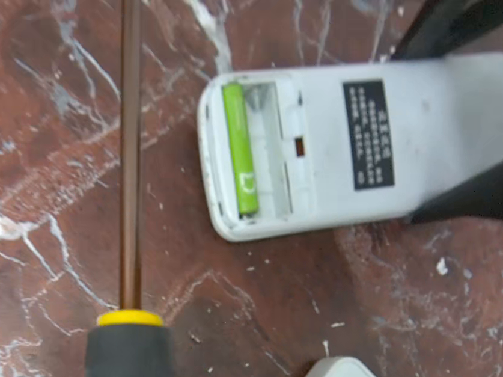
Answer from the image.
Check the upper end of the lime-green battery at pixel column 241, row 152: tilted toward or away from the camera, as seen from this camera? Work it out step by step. Ends: upper column 231, row 83; lower column 249, row 215
Axis, lower to upper (right, down, forward): x=-0.20, y=-0.94, z=0.27
Result: away
